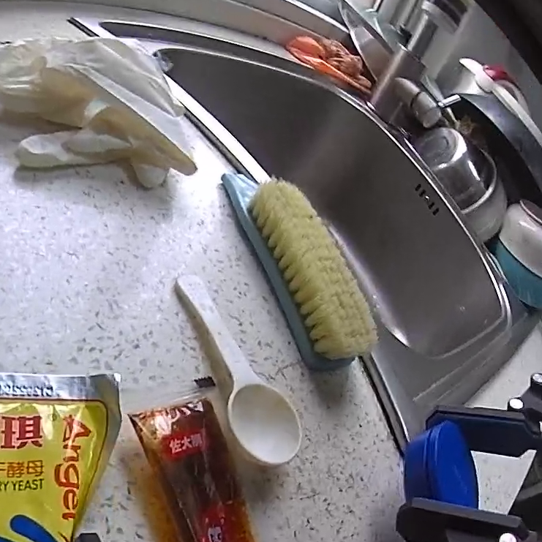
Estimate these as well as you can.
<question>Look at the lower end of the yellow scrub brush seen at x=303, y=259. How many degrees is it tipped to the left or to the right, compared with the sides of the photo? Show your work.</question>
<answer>Ends: lower x=354, y=361; upper x=239, y=165
Result: to the right by 30 deg</answer>
